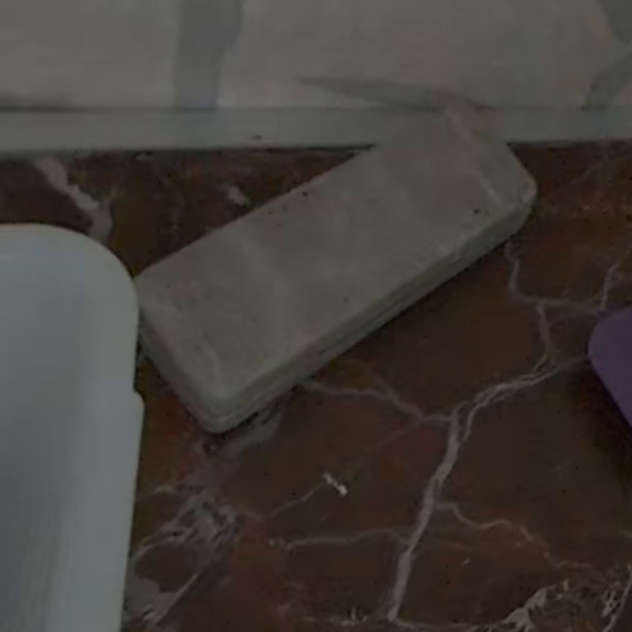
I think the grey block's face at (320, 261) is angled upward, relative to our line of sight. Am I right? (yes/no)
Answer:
yes
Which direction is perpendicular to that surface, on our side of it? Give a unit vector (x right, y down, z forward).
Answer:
(0.07, -0.42, -0.91)
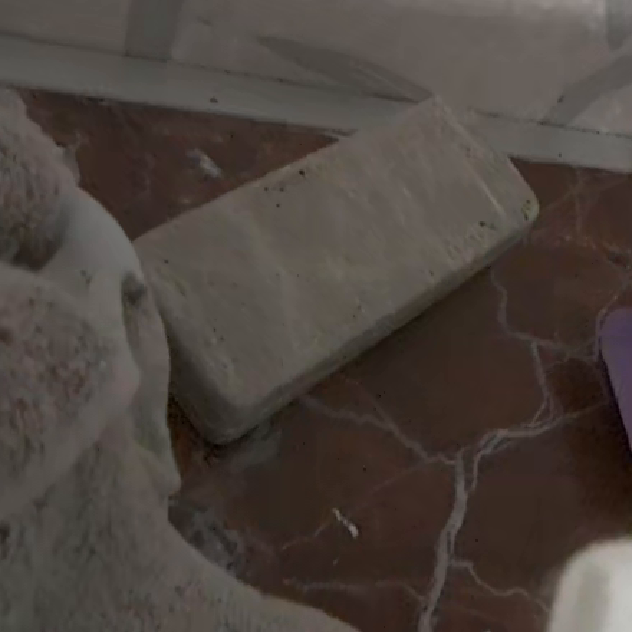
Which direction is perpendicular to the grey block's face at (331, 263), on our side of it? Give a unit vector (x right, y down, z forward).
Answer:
(0.30, -0.39, -0.87)
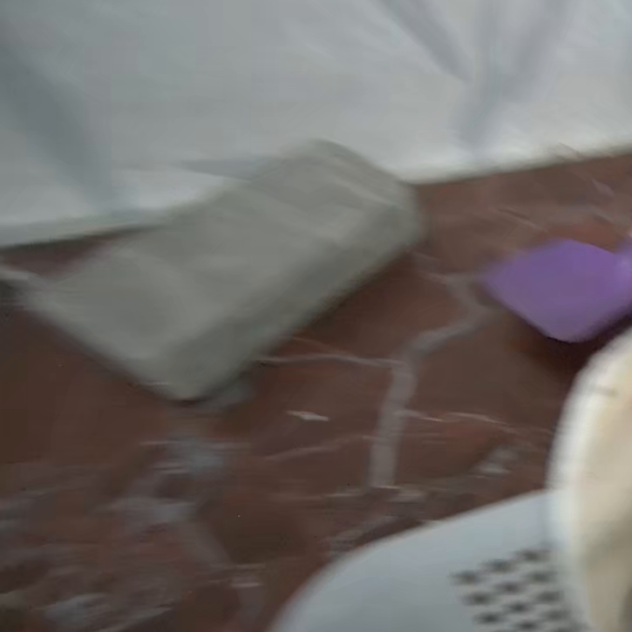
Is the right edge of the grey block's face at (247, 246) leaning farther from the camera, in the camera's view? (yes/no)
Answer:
no
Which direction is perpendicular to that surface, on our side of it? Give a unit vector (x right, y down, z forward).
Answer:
(-0.31, -0.63, -0.71)
